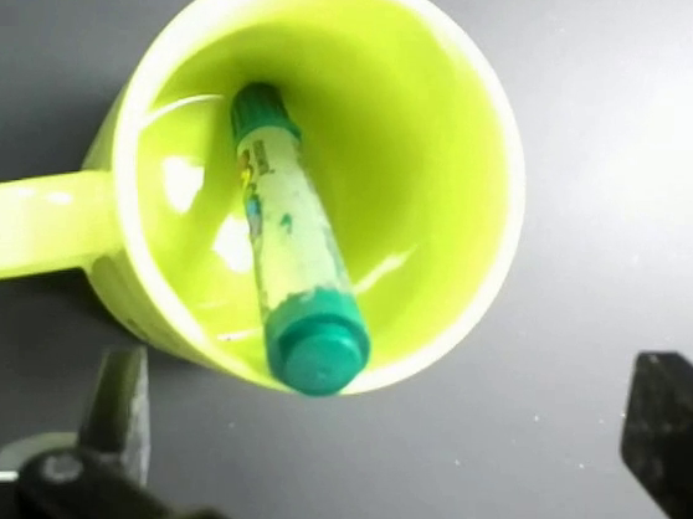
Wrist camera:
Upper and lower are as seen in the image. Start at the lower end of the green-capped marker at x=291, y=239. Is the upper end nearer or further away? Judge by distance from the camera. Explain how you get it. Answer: Ends: upper x=252, y=83; lower x=330, y=394
Axis, lower to upper (right, down, forward): x=-0.18, y=-0.55, z=0.81
Result: Further away
